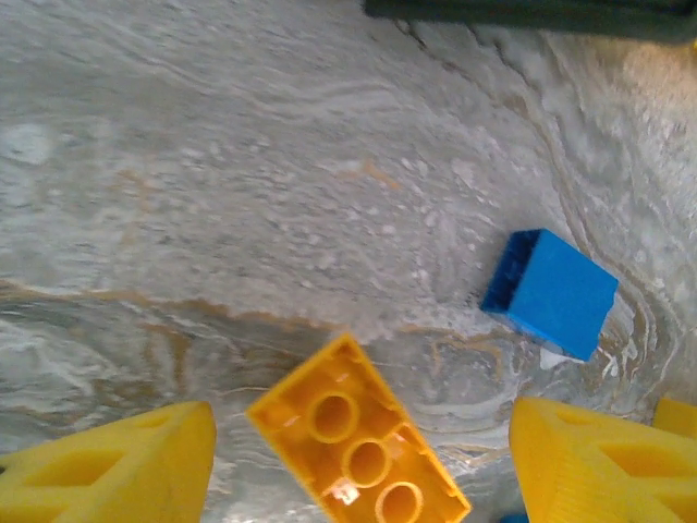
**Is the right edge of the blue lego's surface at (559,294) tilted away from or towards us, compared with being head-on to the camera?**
away

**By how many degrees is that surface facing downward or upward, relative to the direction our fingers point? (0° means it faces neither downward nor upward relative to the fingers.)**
up by 25°

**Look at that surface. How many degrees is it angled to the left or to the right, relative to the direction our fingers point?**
right by 22°

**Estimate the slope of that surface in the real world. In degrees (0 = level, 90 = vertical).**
0°

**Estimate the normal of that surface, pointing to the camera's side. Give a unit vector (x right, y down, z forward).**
[0.31, 0.00, -0.95]

